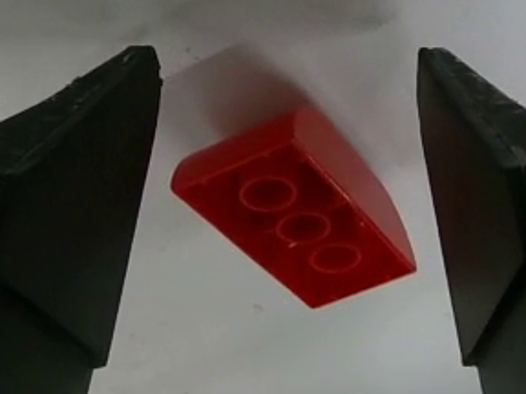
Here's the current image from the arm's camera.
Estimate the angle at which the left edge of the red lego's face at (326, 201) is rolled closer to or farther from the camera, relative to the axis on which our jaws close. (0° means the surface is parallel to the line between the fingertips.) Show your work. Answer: Normal (right, down, forward): [0.00, 0.79, -0.61]
Line between the fingertips: [1.00, 0.00, -0.07]
Result: closer by 3 degrees
